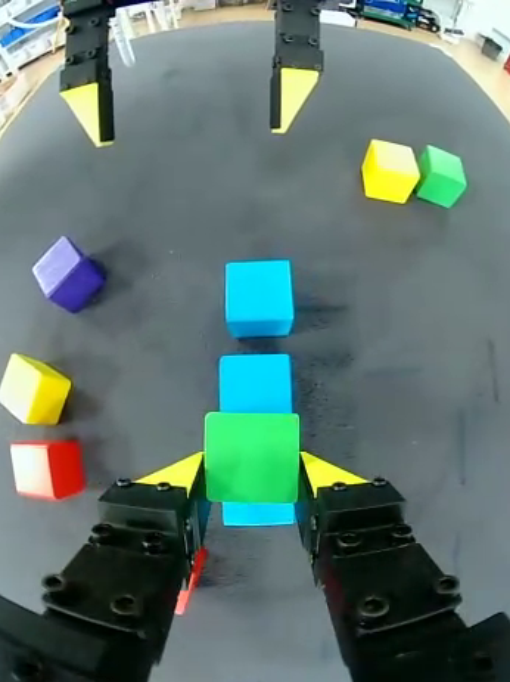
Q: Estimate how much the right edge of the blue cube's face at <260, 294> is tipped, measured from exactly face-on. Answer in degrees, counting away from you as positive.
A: -2
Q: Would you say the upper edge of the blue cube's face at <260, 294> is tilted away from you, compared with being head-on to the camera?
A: Yes
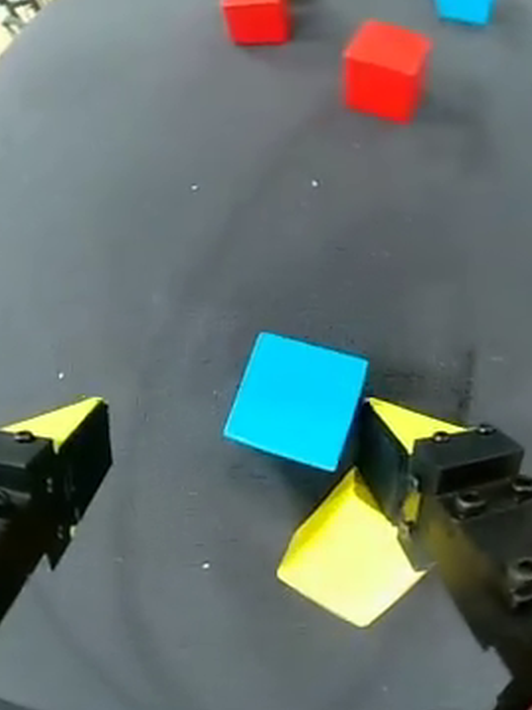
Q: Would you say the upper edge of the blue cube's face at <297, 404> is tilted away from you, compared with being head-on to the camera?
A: Yes
